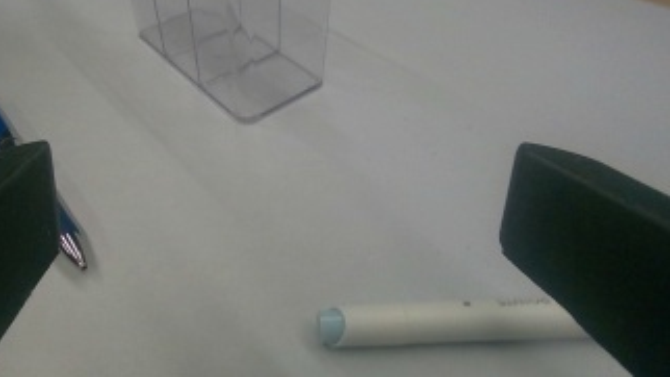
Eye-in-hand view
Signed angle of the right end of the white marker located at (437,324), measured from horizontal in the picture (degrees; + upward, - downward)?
2
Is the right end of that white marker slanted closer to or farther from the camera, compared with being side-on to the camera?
Farther from the camera
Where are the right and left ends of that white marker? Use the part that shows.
(582,320) and (318,328)
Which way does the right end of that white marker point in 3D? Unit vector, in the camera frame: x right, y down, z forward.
(0.98, -0.05, 0.19)
